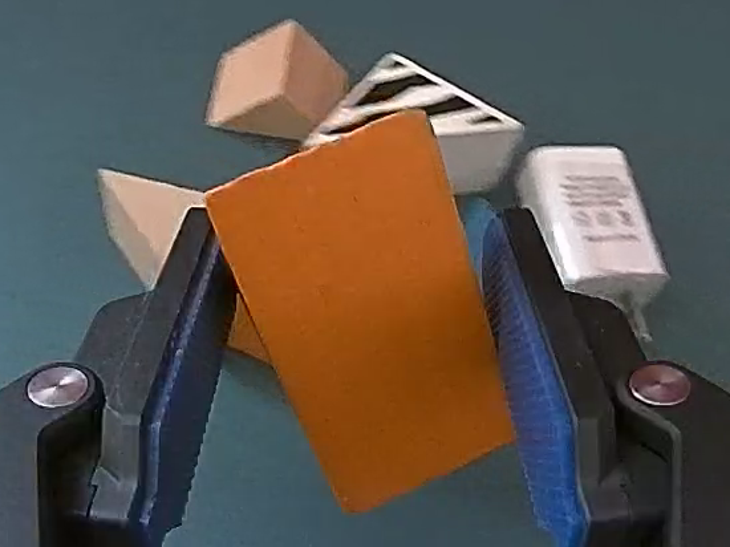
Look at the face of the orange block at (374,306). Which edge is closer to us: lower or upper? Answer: The upper edge
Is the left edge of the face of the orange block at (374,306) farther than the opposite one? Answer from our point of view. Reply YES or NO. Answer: NO
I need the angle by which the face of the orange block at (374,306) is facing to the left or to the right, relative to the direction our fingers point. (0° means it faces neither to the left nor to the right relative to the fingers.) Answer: 14 degrees to the right
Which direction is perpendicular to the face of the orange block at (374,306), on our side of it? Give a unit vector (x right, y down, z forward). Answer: (0.25, 0.39, -0.89)
